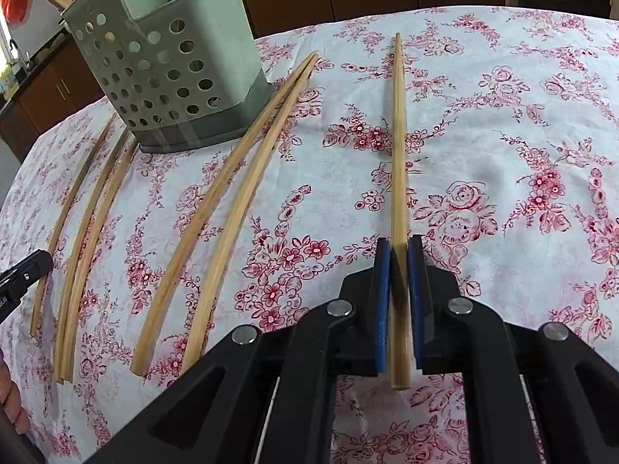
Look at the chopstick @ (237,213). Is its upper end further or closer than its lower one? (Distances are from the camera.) Further
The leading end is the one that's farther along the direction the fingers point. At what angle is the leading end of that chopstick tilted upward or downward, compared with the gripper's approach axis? 36 degrees upward
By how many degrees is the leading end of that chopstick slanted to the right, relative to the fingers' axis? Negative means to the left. 7
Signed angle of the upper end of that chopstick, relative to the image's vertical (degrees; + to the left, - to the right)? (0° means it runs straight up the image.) -22
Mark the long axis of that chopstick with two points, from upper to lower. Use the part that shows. (314,59) and (188,376)
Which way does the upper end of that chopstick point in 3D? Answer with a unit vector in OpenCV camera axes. x=0.25, y=-0.88, z=0.41
